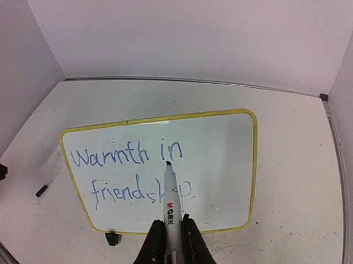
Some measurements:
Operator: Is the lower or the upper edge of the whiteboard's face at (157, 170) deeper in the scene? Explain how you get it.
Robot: Normal (right, down, forward): [-0.05, 0.33, -0.94]
Result: lower
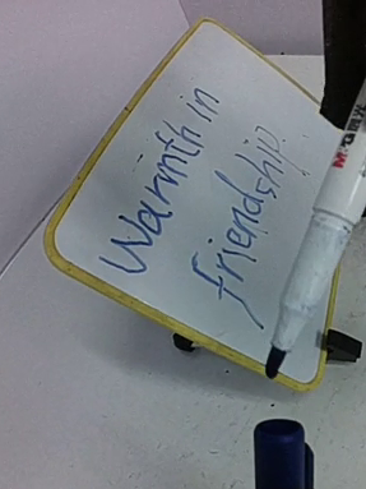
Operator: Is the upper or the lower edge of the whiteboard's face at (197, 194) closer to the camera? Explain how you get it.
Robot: Normal (right, down, forward): [0.50, -0.36, -0.79]
Result: lower
